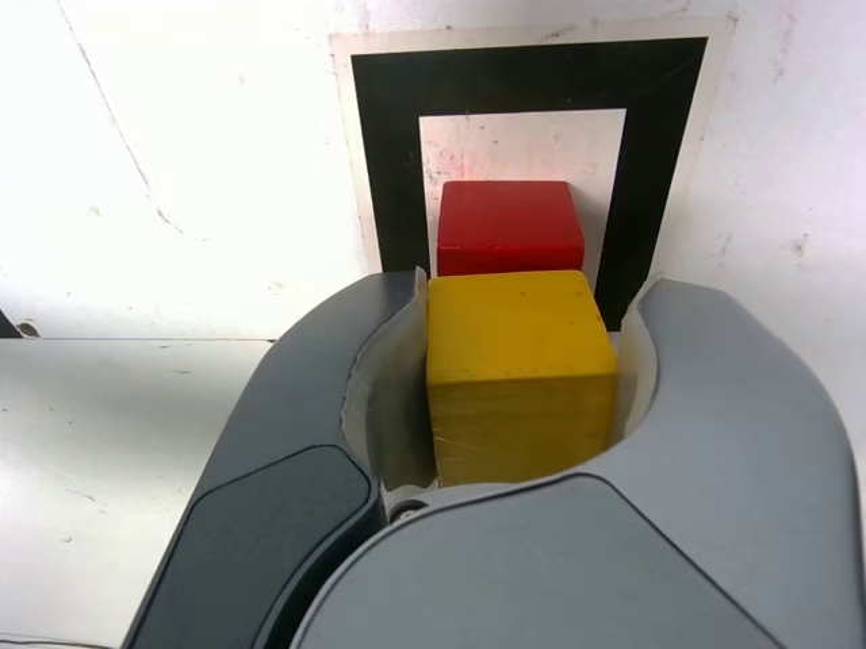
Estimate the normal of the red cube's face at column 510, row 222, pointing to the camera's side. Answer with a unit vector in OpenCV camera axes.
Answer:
[-0.03, -0.74, -0.67]
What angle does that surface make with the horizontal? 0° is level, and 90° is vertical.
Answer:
90 degrees.
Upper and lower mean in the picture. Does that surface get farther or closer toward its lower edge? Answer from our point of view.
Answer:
Closer.
